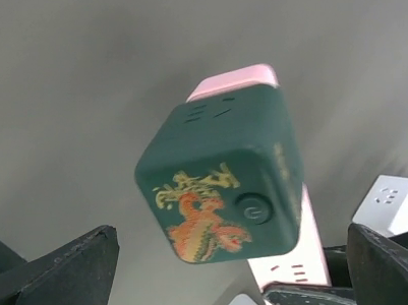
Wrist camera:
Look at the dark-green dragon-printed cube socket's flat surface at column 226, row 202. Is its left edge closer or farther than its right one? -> Farther.
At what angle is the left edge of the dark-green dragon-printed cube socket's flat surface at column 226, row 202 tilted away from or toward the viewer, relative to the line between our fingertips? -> 10° away.
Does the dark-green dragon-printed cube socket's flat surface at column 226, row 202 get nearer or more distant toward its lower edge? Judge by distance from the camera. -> More distant.
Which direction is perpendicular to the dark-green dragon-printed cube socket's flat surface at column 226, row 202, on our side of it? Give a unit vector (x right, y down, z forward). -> x=-0.24, y=0.50, z=-0.84
